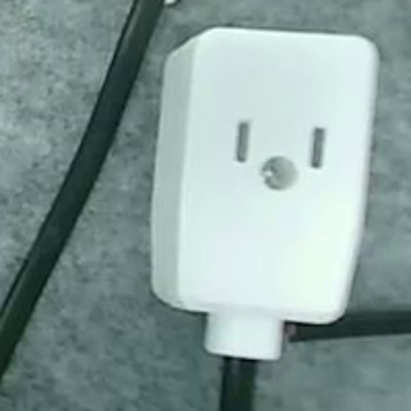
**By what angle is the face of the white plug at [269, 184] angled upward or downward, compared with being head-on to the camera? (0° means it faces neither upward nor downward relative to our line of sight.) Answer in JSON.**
{"direction": "up", "degrees": 1}

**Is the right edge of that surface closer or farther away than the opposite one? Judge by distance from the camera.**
Farther away.

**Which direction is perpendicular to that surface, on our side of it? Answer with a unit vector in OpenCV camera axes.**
[0.34, 0.00, -0.94]

